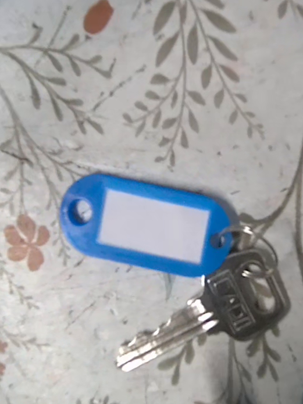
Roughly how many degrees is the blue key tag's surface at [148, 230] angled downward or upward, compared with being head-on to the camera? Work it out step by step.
Normal (right, down, forward): (-0.19, 0.01, -0.98)
Result: 5° down
